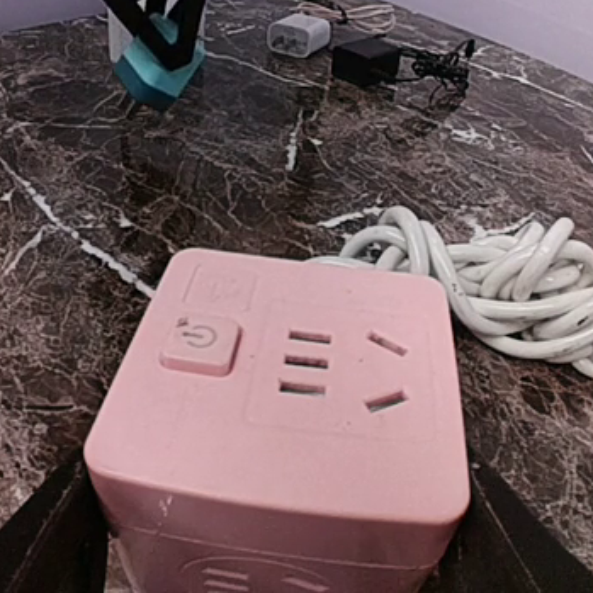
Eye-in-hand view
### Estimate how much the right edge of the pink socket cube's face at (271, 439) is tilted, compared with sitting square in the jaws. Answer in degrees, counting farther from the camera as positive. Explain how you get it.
Normal (right, down, forward): [0.08, -0.75, -0.66]
Line between the fingertips: [1.00, -0.01, 0.03]
Result: 4

